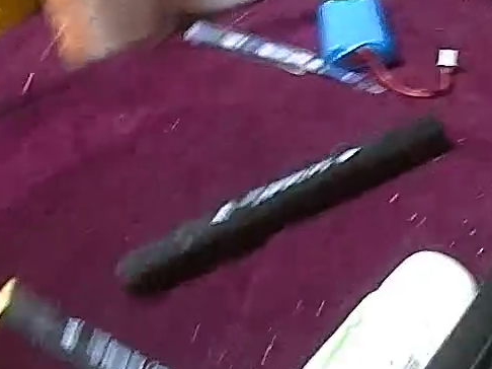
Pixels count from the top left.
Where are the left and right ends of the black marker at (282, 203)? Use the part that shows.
(123, 288) and (445, 128)
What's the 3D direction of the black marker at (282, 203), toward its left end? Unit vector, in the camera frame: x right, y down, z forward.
[-0.88, 0.42, -0.25]
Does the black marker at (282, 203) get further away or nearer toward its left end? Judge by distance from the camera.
Nearer
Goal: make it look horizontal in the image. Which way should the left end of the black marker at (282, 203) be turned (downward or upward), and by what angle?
Turn it 26 degrees up
